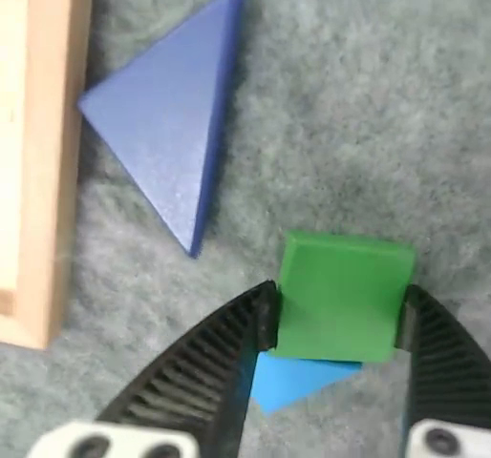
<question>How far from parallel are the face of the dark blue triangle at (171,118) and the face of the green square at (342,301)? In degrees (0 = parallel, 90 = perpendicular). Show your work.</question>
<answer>Normal (right, down, forward): x=-0.21, y=0.37, z=-0.90
Other normal: x=-0.10, y=0.40, z=-0.91
Result: 7°</answer>
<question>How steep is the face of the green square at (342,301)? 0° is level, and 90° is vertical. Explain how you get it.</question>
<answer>Normal (right, down, forward): x=-0.10, y=0.40, z=-0.91
Up: x=-0.15, y=0.39, z=-0.91
Result: 3°</answer>
